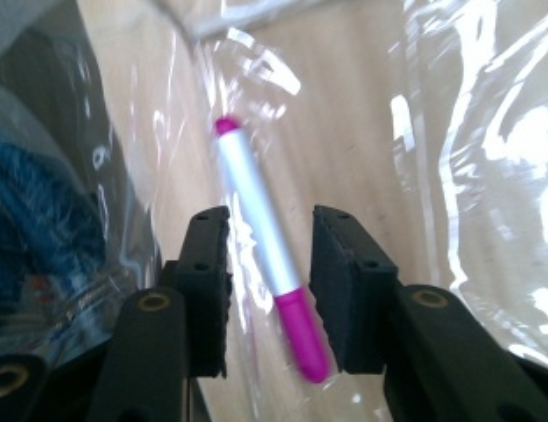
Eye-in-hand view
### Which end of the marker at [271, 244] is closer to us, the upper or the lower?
upper

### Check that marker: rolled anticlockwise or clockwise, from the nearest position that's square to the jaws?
anticlockwise

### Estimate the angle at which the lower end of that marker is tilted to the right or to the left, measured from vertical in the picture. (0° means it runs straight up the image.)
20° right

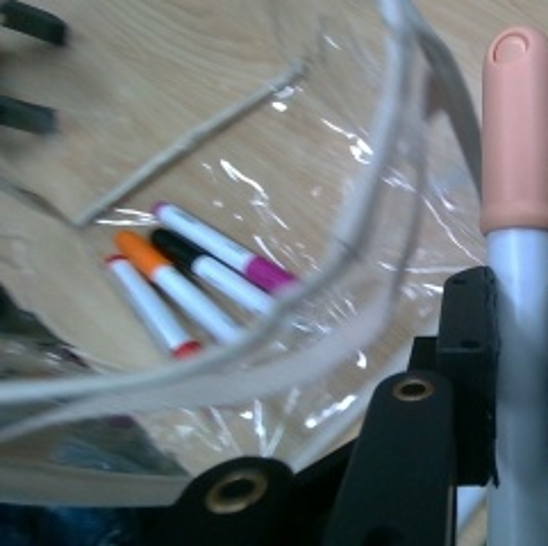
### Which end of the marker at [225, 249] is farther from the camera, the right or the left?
left

